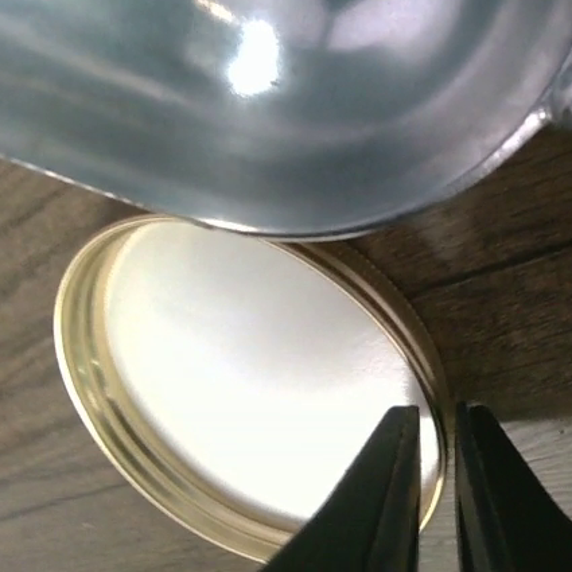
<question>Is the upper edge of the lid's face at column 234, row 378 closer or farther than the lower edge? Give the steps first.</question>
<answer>Normal (right, down, forward): x=-0.48, y=0.43, z=-0.76
Result: Closer.</answer>
